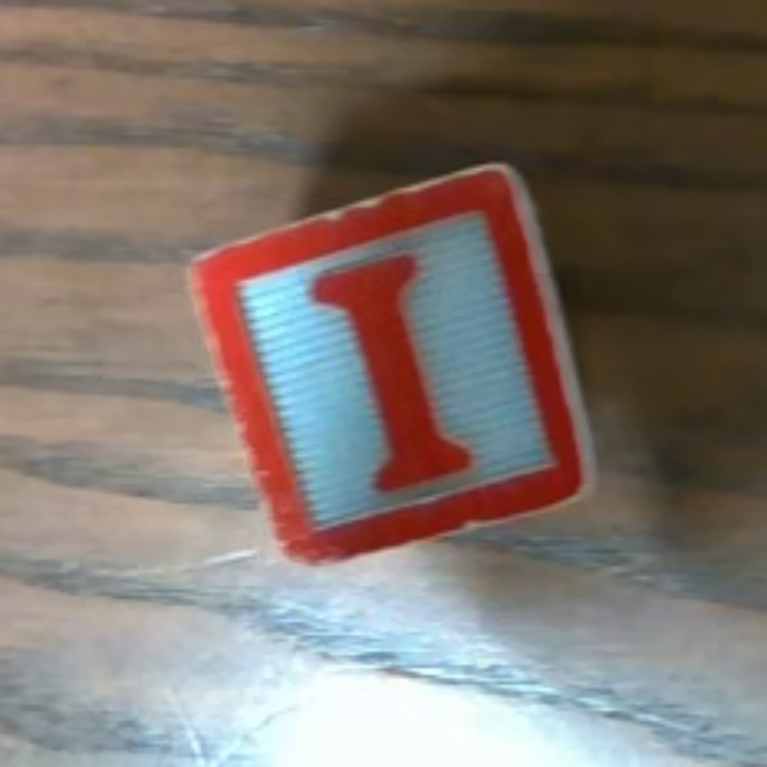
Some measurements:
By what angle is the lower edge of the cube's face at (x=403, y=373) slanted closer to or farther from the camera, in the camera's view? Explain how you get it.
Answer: Normal (right, down, forward): x=-0.17, y=0.09, z=-0.98
Result: 5° farther
